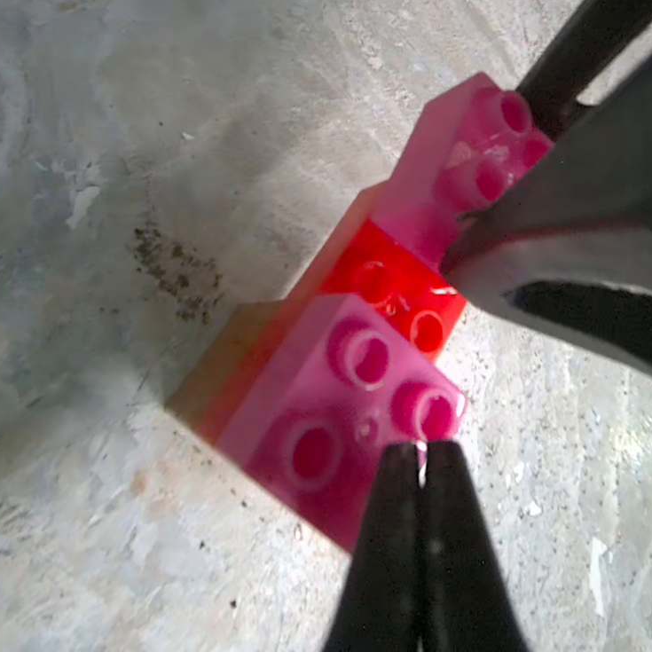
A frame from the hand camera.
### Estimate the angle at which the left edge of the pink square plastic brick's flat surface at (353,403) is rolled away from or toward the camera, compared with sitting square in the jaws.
toward by 20 degrees

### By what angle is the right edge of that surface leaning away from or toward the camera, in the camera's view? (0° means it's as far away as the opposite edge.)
away by 15 degrees

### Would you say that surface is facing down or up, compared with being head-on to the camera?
down

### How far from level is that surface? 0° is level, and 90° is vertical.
10 degrees

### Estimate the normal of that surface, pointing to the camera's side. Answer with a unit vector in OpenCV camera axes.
x=0.20, y=0.09, z=-0.98

